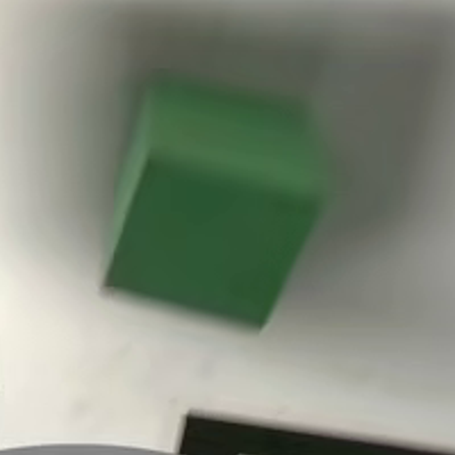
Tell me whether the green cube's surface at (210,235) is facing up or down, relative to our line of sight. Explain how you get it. Normal (right, down, forward): (0.05, 0.56, -0.83)
Result: Down.
